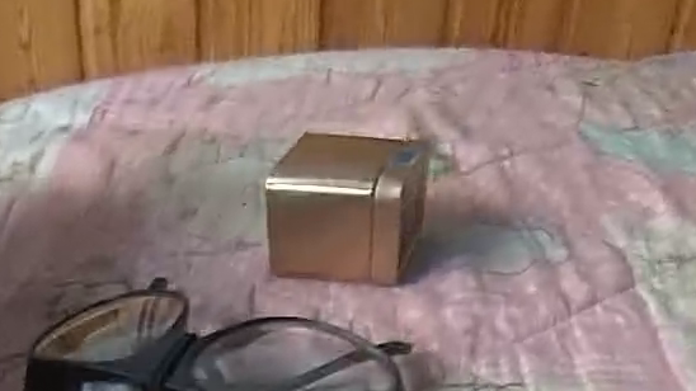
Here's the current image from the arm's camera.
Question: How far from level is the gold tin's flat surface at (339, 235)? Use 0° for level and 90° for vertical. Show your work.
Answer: Normal (right, down, forward): (-0.26, 0.41, -0.88)
Up: (-0.02, -0.90, -0.43)
Result: 89°.

